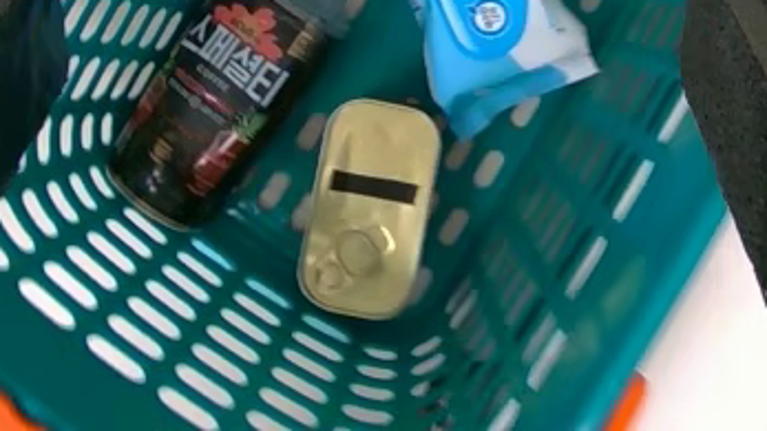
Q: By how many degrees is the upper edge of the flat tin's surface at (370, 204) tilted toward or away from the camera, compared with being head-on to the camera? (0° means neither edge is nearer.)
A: Toward by 13°
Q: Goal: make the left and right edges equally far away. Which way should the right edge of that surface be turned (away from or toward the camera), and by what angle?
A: Turn it away from the camera by 5°
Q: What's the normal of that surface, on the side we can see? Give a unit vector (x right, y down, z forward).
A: (-0.07, 0.23, -0.97)
